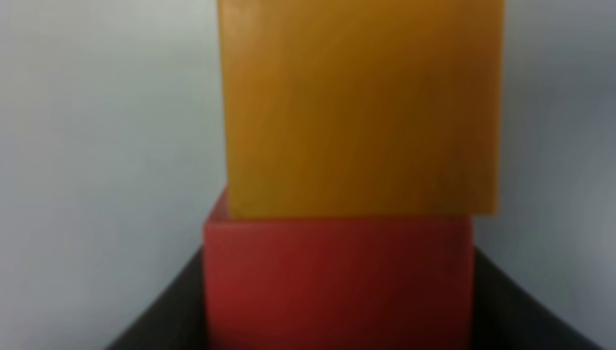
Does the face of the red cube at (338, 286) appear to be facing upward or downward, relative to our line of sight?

downward

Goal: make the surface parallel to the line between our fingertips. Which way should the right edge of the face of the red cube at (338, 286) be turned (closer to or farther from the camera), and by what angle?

turn it farther from the camera by 3 degrees

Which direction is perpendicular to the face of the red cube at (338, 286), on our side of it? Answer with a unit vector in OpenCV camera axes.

x=-0.02, y=0.33, z=-0.94

